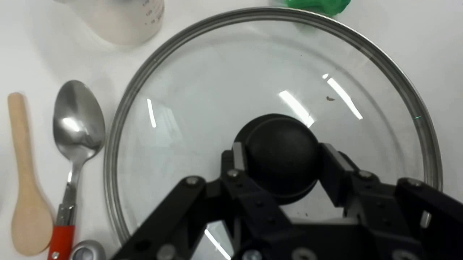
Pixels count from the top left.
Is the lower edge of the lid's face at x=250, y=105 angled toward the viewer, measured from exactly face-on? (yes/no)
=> yes
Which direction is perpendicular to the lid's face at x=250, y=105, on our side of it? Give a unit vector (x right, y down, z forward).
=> x=0.03, y=-0.22, z=-0.98
